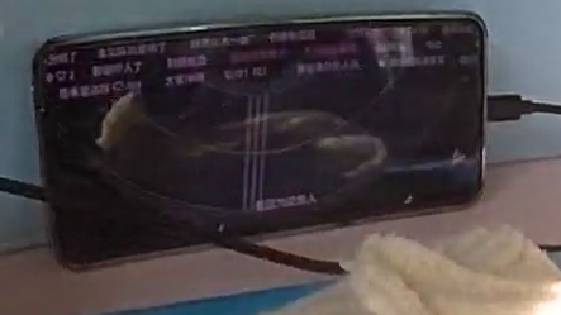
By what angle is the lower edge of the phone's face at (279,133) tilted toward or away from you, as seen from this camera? Away by 6 degrees.
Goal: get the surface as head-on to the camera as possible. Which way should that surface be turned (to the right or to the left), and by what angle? Turn it left by 21 degrees.
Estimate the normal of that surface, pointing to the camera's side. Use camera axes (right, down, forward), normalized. x=0.36, y=0.11, z=-0.93
